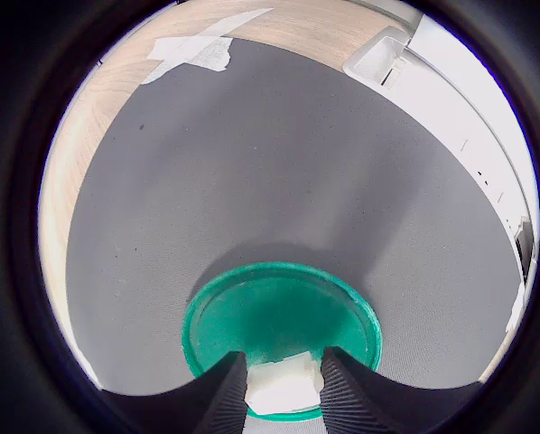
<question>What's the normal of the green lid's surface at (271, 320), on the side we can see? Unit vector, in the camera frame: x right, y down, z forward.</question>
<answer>[-0.08, -0.06, -0.99]</answer>
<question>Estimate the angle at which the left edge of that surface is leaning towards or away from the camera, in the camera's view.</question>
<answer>5° away from the camera</answer>
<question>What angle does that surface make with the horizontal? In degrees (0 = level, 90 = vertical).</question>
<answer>2°</answer>
